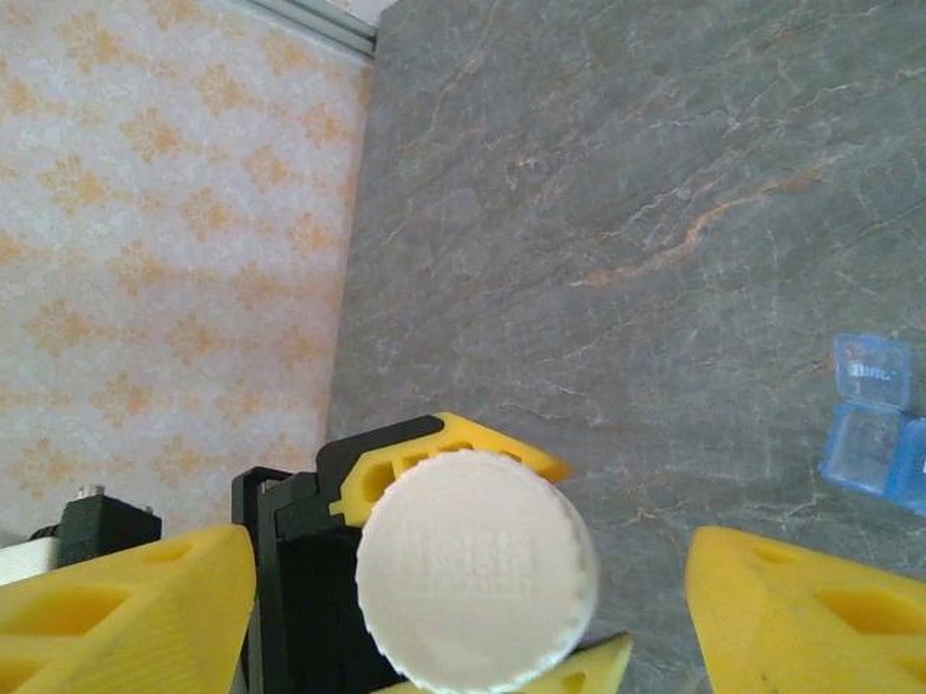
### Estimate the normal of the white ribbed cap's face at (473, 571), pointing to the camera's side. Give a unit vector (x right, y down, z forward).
[-0.15, -0.37, -0.92]

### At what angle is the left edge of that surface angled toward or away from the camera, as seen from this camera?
Away by 7 degrees.

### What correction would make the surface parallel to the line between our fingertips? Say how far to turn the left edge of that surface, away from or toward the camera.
Turn it toward the camera by 8 degrees.

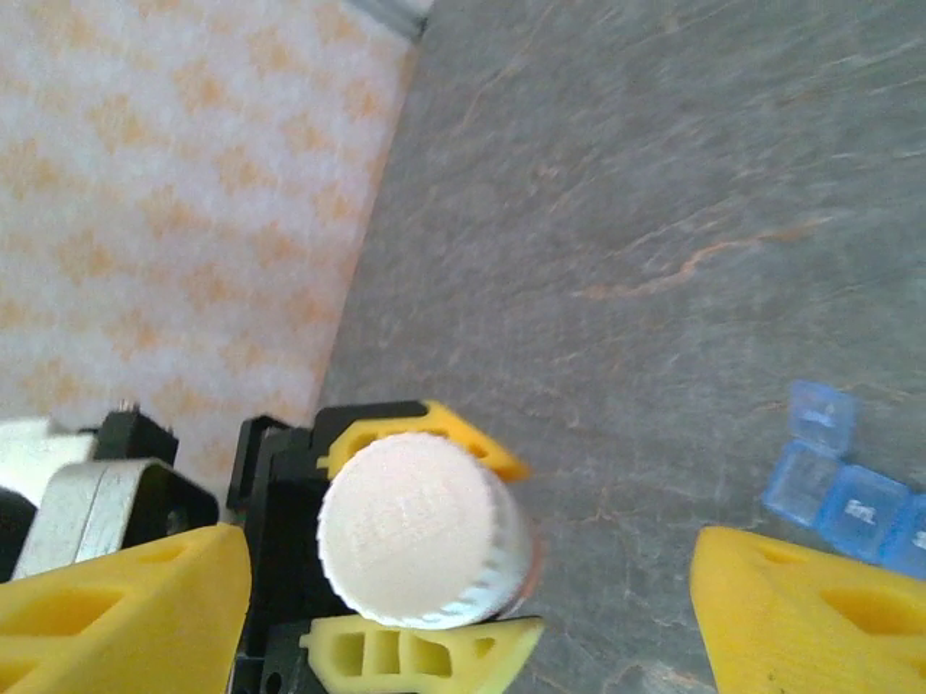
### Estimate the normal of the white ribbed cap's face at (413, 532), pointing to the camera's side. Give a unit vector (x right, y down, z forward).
[-0.16, -0.47, -0.87]

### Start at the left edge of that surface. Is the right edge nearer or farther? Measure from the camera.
Nearer.

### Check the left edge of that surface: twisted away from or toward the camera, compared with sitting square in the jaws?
Away.

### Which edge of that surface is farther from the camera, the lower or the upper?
Upper.

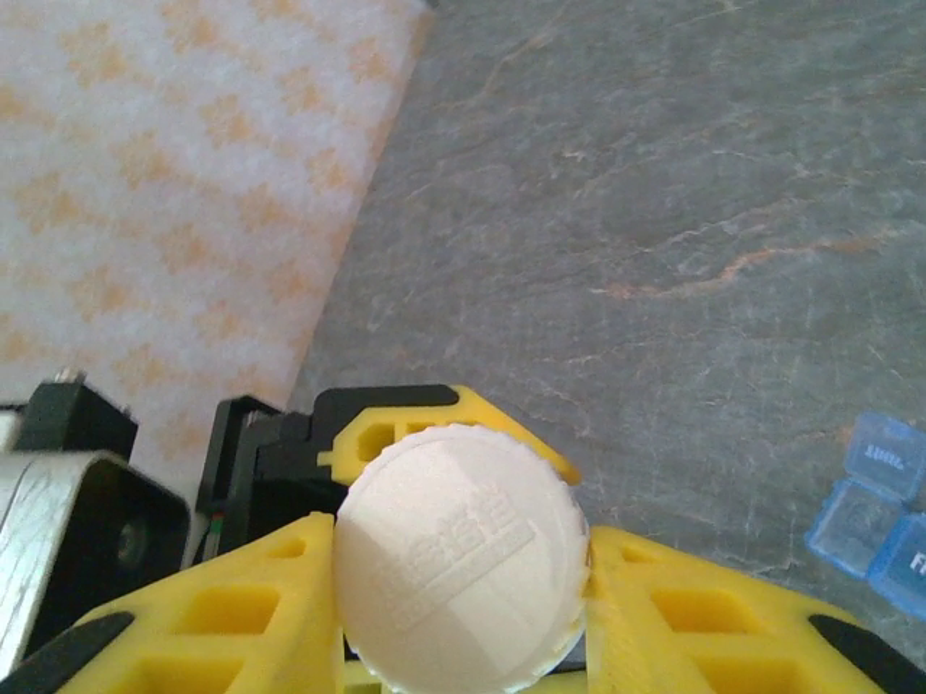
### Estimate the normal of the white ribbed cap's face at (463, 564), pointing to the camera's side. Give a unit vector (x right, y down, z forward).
[-0.11, -0.25, -0.96]

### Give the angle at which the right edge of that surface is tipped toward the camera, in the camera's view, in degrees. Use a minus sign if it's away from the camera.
6

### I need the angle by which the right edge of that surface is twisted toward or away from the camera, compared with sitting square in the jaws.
Toward by 6 degrees.

